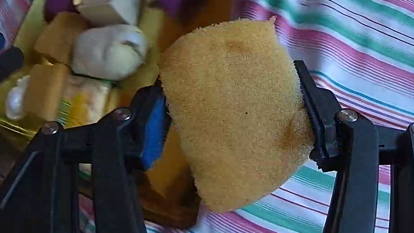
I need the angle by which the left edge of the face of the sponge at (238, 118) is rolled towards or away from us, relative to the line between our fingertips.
away from us by 3°
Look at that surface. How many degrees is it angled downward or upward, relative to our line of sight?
upward by 7°
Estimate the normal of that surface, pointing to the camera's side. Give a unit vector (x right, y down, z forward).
(-0.15, -0.13, -0.98)
